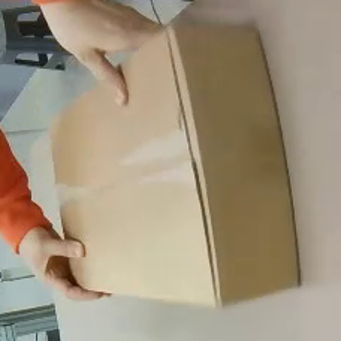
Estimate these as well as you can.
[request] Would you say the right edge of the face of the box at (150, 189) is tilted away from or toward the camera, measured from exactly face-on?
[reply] toward
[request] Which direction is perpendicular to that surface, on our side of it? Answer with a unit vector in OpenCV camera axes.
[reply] x=-0.85, y=0.09, z=-0.52
